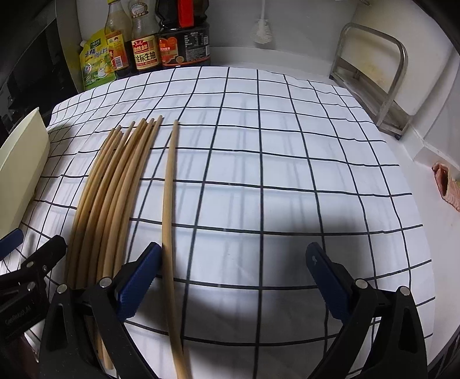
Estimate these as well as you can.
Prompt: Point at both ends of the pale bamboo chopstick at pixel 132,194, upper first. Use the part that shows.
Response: 161,115 and 117,276

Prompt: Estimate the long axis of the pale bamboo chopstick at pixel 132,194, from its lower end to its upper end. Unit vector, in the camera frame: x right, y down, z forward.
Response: [-0.03, -0.83, 0.55]

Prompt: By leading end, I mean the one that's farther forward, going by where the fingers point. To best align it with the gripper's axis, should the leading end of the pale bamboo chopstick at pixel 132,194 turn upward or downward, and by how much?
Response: turn it 45 degrees down

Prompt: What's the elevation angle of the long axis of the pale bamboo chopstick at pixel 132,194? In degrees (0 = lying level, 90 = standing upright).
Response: 0 degrees

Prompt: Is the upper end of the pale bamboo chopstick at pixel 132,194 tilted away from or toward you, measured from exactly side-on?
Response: away

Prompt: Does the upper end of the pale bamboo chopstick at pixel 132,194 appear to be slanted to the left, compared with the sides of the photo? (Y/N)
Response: N

